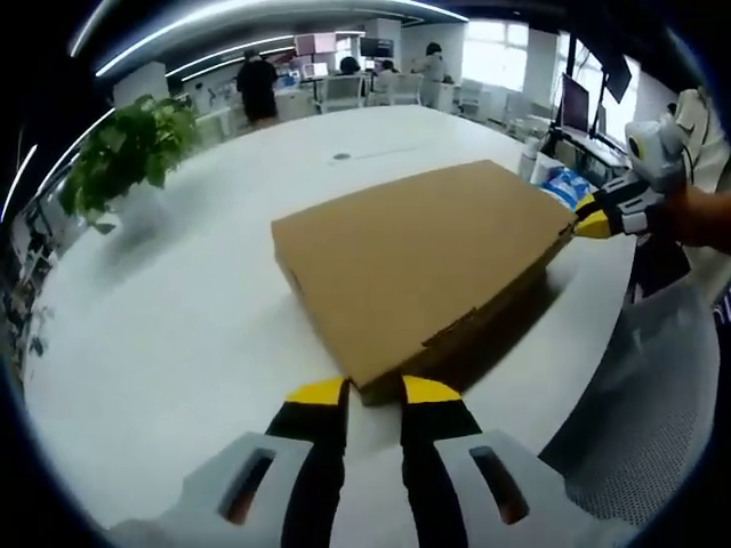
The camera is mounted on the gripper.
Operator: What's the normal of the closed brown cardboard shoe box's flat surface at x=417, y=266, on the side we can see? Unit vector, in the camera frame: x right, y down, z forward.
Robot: [-0.03, -0.64, -0.77]
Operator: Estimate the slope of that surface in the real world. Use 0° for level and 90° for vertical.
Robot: 1°
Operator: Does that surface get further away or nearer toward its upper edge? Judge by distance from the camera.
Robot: further away
